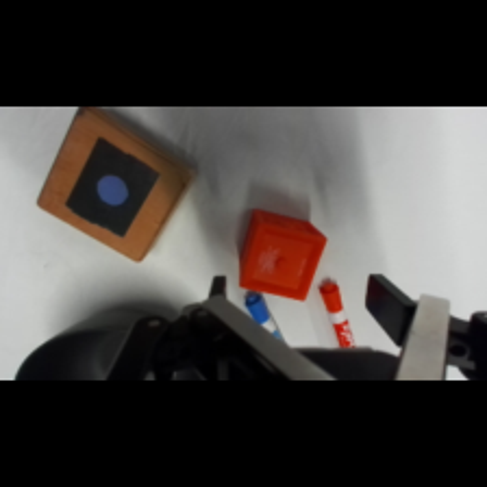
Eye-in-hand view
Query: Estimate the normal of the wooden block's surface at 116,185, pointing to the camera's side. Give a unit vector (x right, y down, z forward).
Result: [0.00, 0.27, -0.96]
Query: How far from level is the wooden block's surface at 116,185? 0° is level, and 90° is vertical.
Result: 1°
